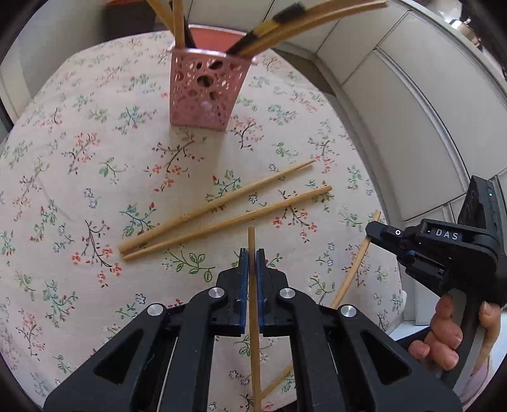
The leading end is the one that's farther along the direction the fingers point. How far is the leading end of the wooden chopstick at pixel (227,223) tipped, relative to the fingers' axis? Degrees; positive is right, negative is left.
61

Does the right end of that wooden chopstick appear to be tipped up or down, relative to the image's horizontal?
up

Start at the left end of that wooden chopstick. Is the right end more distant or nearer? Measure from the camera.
more distant

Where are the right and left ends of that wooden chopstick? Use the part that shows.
(331,186) and (124,258)

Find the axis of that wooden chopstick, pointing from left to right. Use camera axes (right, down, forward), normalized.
x=0.86, y=-0.28, z=0.43

